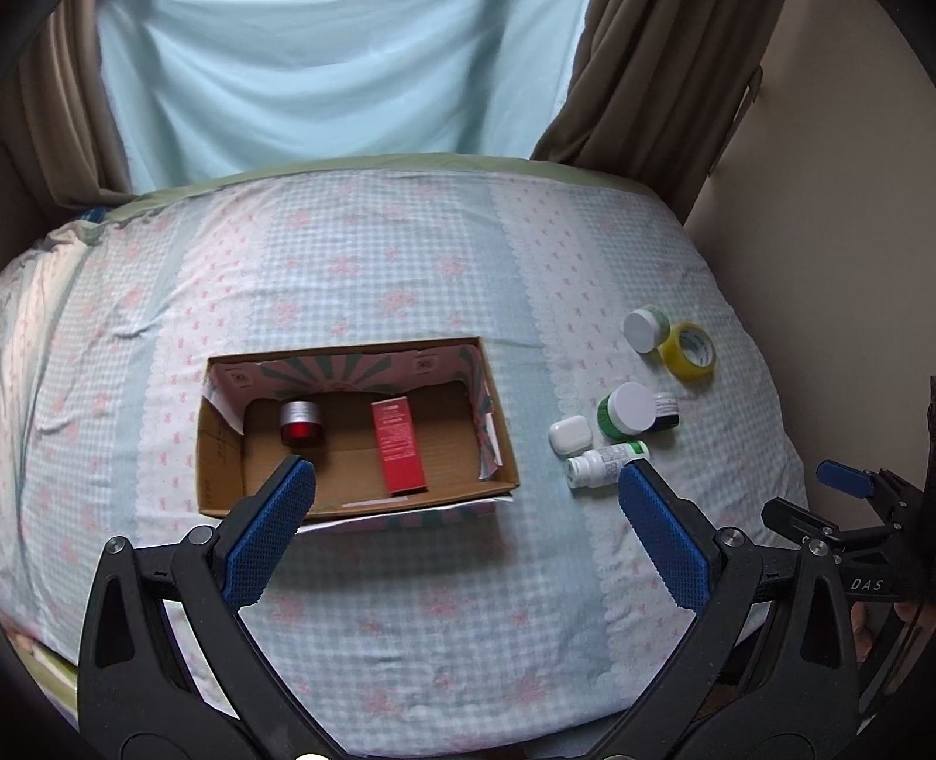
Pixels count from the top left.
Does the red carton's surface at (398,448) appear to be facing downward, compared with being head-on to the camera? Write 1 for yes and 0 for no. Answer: 0
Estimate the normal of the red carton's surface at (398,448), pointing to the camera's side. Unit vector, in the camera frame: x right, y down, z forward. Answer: (0.08, -0.42, -0.90)
